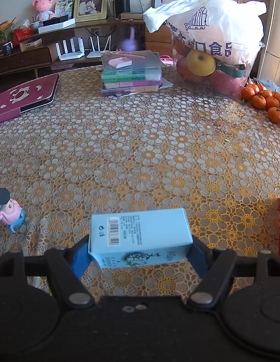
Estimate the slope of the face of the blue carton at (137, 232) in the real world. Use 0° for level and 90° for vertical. 7°
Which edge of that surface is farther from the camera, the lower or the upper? the upper edge
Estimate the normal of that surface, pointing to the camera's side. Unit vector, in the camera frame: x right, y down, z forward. (-0.01, -0.70, -0.72)
